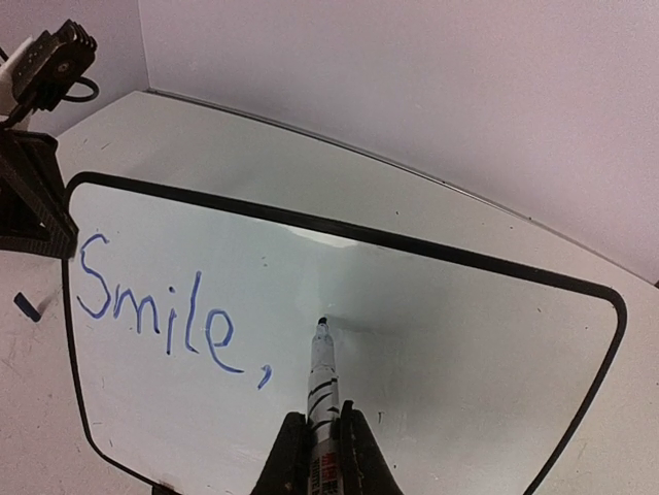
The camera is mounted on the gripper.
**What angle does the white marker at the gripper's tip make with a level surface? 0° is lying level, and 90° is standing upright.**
36°

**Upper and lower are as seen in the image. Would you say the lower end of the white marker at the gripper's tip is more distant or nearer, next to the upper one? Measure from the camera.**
Nearer

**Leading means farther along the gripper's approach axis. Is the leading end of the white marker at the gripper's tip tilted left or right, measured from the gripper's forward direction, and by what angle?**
0°

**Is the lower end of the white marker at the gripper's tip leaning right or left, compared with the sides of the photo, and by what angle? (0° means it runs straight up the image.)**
1° right

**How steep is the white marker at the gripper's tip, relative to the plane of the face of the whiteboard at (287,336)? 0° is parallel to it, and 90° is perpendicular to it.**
80°

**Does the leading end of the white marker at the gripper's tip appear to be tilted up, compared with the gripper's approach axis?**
No

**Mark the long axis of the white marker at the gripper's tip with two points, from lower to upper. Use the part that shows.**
(324,494) and (322,318)

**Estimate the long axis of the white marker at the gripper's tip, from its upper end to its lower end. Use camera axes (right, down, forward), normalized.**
[0.03, 0.19, -0.98]

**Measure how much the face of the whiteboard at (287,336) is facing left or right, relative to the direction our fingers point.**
10° left

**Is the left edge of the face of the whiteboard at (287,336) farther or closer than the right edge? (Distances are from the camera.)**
Farther

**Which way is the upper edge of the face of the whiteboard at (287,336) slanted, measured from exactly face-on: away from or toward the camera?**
Toward the camera

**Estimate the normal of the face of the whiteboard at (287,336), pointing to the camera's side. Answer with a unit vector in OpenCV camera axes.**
[-0.14, 0.18, -0.97]

